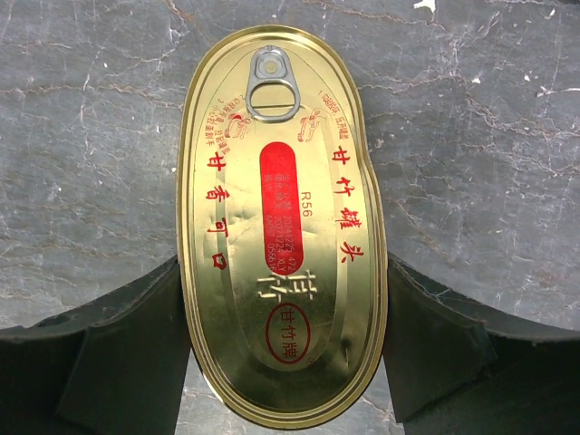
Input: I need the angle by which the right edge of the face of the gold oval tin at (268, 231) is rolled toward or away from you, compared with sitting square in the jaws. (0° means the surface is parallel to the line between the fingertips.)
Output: 0 degrees.
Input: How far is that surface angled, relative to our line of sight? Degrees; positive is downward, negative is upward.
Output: -13
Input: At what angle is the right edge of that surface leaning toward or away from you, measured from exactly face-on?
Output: Toward by 3 degrees.
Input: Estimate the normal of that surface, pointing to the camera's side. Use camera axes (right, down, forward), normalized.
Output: (0.01, -0.26, -0.97)
